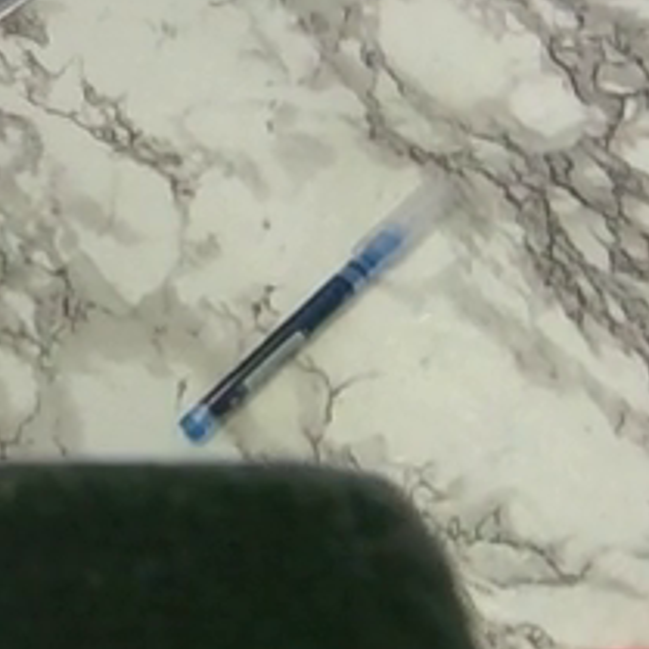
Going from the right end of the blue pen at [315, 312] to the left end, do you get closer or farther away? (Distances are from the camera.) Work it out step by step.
Ends: left [186, 435]; right [449, 183]
Axis, right to left (right, down, forward): x=-0.66, y=0.68, z=-0.34
Result: closer
